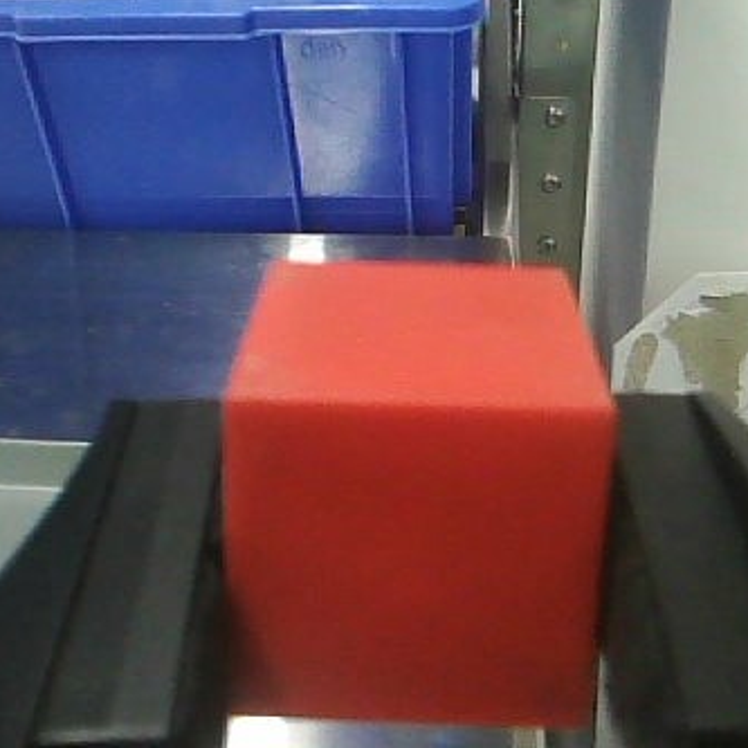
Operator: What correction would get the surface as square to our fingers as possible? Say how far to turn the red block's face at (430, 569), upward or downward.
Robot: Turn it 3° upward
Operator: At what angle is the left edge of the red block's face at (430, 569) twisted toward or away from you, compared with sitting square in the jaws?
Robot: 3° toward me
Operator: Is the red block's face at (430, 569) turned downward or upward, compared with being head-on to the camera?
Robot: Downward
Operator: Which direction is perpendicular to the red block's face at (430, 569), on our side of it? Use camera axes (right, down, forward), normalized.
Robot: x=0.03, y=0.57, z=-0.82
